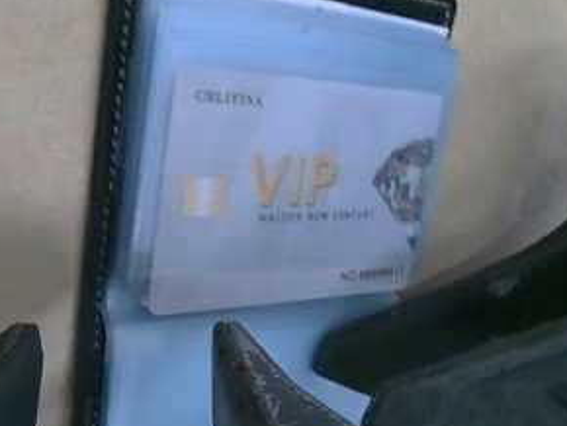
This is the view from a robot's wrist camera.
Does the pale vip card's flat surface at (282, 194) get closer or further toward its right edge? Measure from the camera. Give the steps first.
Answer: Normal (right, down, forward): (0.64, 0.23, -0.74)
Result: further
